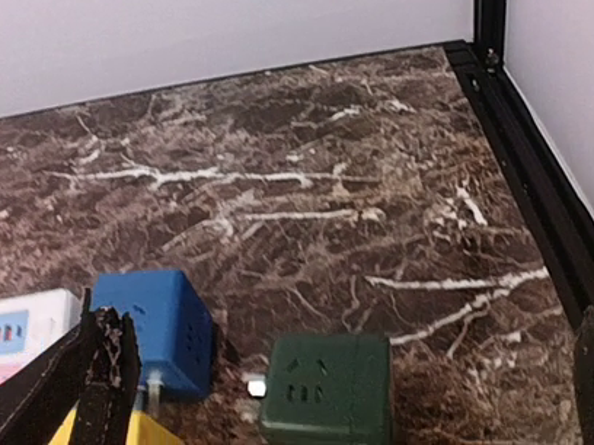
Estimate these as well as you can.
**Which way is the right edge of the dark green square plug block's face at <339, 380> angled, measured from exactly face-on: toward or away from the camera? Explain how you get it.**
Normal (right, down, forward): [-0.19, -0.62, -0.76]
Result: Toward.

